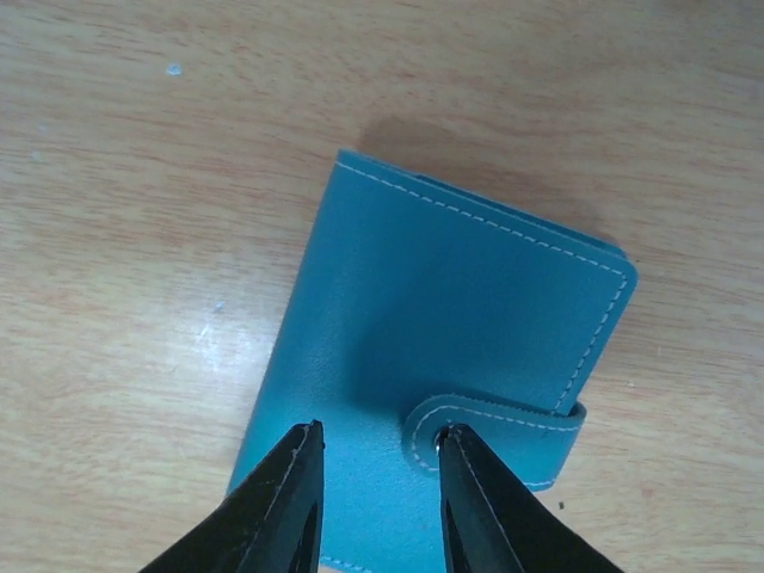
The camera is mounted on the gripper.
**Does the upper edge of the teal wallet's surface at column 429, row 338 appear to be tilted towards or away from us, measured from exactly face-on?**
towards

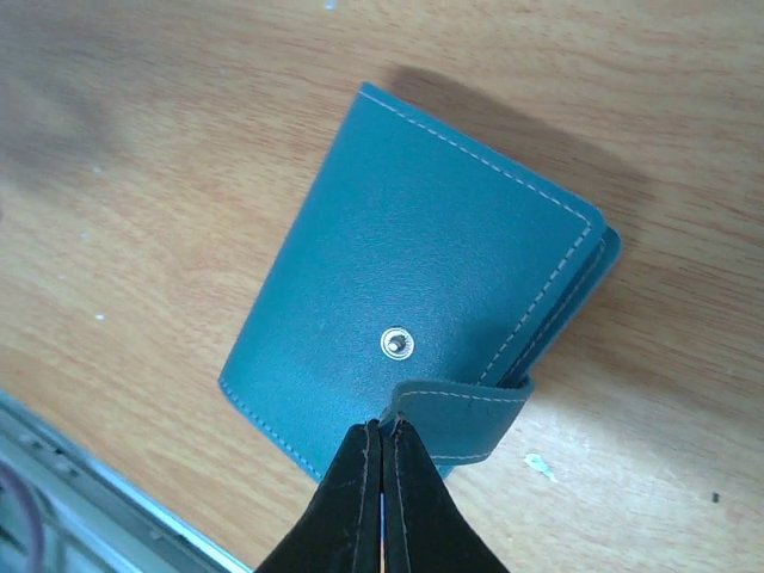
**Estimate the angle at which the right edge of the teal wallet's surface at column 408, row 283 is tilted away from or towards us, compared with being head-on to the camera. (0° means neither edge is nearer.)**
towards by 23°

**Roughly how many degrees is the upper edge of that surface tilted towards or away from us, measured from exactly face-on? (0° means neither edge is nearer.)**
towards by 4°

